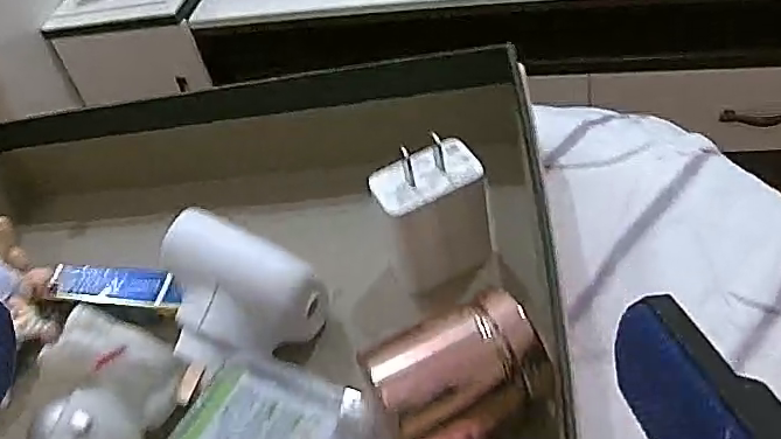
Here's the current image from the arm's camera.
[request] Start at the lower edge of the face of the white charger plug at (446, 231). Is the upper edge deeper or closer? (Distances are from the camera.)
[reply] closer
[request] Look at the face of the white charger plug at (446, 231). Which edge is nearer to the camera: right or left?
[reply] left
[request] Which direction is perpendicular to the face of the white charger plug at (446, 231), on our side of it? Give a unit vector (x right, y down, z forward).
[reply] (0.36, 0.59, -0.72)
